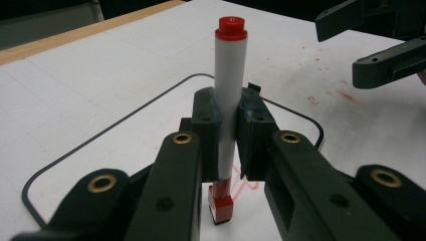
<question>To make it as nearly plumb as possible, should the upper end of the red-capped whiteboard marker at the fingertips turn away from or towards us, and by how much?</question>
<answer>turn it 15° towards us</answer>
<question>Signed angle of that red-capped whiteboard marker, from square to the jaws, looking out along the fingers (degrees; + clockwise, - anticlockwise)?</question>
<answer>2</answer>
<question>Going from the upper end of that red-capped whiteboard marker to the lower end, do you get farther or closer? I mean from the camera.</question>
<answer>farther</answer>
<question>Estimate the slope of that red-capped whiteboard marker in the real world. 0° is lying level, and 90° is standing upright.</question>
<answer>75°</answer>
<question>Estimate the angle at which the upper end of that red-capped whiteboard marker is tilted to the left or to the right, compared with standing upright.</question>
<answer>2° to the left</answer>
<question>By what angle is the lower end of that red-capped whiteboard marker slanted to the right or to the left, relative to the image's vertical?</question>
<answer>4° to the left</answer>
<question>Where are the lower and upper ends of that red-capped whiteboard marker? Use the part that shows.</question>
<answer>220,223 and 233,16</answer>
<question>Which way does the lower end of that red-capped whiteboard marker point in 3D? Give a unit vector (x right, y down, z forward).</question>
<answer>[-0.03, 0.88, 0.47]</answer>
